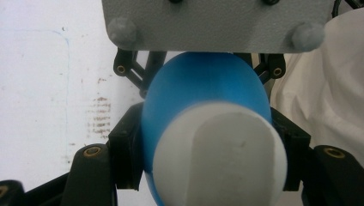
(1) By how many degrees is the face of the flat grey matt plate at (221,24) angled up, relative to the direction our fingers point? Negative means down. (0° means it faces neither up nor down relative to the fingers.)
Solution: -8
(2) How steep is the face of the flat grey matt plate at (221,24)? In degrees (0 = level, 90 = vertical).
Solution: 26°.
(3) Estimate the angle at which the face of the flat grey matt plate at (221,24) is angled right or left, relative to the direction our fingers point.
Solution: 1° right.
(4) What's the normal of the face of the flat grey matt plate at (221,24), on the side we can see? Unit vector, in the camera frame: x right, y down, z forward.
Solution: [0.02, 0.44, -0.90]
